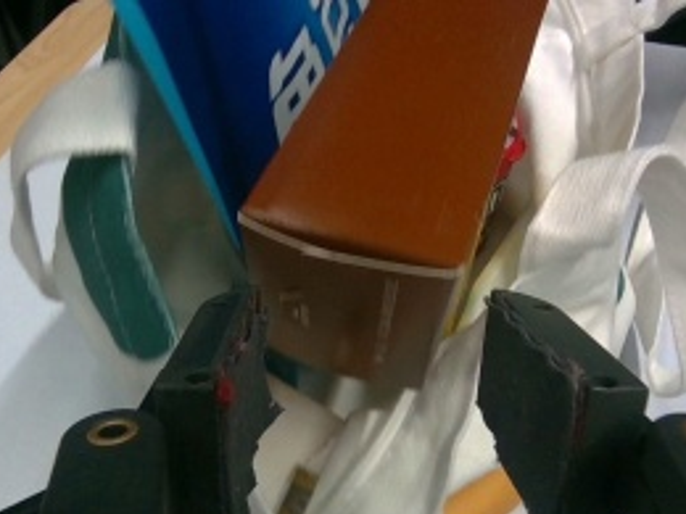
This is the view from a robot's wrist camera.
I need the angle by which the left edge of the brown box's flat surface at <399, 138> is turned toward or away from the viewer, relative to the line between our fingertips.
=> 1 deg away
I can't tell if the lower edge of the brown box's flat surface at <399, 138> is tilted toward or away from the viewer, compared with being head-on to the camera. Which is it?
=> toward
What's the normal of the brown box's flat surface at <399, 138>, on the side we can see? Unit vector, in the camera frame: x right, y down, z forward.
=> (0.01, -0.58, -0.81)
